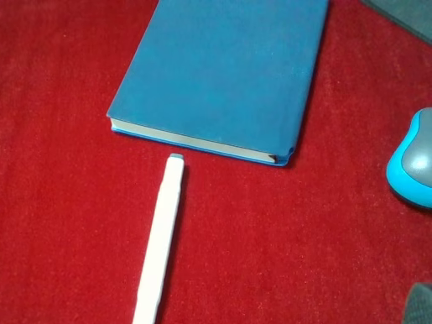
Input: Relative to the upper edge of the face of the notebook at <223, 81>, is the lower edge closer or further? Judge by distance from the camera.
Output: Closer
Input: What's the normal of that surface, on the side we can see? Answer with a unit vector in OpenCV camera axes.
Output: [0.05, -0.56, -0.83]
